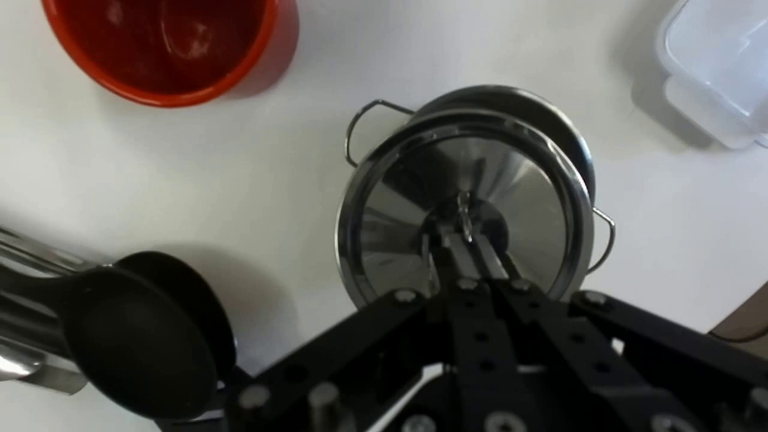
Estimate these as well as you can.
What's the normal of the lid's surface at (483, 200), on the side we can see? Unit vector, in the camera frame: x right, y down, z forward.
[-0.07, 0.24, -0.97]
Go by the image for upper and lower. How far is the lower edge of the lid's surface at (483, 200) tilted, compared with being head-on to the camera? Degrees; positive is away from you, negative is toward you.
12
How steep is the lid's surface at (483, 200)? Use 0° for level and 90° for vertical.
3°
